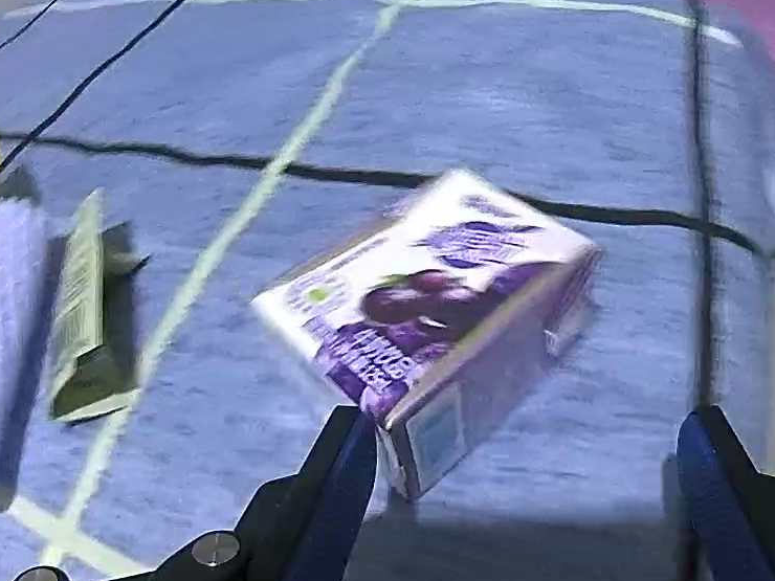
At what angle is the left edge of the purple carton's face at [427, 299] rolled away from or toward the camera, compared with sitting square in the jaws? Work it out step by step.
Normal (right, down, forward): (-0.13, -0.68, -0.73)
Line between the fingertips: (0.98, 0.01, -0.20)
Result: Toward by 1°

